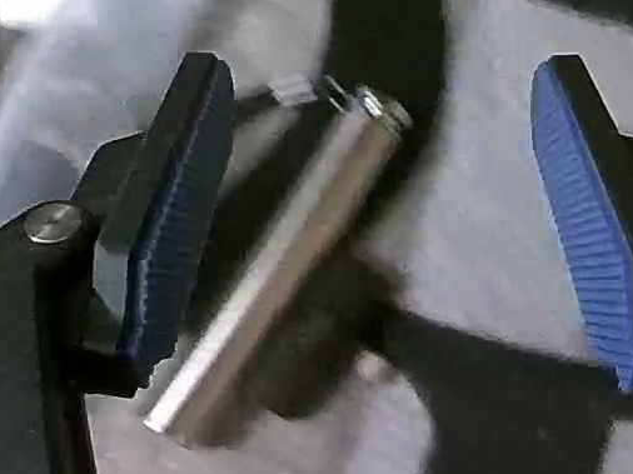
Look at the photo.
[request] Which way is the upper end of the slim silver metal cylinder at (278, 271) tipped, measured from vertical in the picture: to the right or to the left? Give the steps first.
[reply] Ends: upper (389, 100); lower (163, 436)
Result: right
